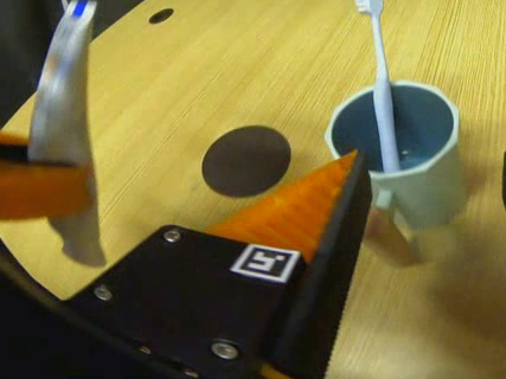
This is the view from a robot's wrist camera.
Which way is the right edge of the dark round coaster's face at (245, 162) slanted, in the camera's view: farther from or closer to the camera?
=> closer to the camera
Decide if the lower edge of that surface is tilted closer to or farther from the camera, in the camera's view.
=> closer to the camera
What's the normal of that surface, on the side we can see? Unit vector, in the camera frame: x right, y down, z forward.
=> (-0.45, -0.46, -0.77)
